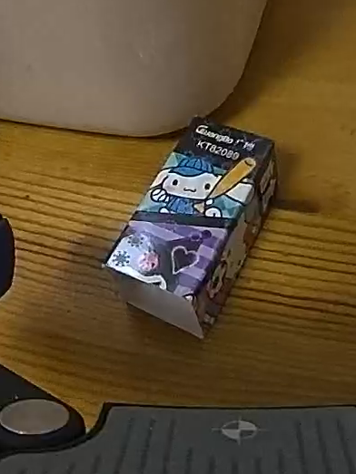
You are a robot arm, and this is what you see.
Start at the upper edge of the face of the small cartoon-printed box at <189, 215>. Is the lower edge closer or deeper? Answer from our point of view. closer
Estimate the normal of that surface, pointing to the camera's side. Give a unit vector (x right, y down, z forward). [-0.09, -0.46, -0.88]
